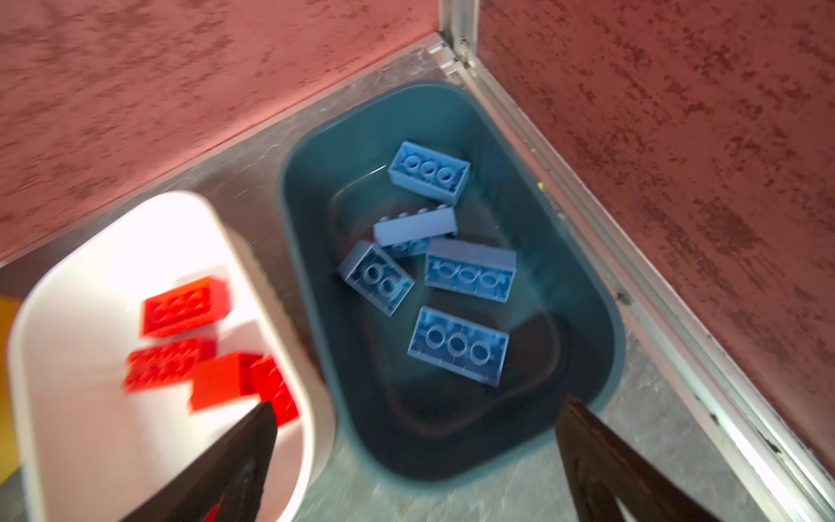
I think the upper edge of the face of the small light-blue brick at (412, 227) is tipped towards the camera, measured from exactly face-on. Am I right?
No
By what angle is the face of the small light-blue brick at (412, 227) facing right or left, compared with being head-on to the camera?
Left by 9°
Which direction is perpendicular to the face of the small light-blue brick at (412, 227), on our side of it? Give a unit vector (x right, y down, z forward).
[-0.13, -0.33, -0.94]
